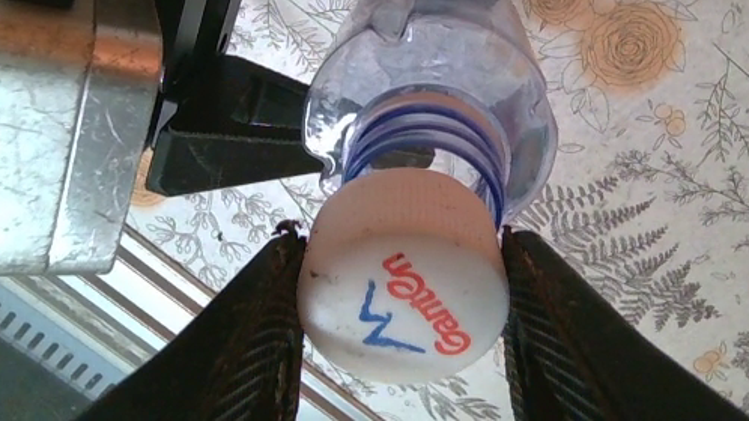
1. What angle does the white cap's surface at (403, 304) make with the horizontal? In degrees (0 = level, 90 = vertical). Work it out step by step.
Normal (right, down, forward): (0.01, 0.53, -0.85)
Up: (-0.13, 0.54, -0.83)
Result: 8 degrees
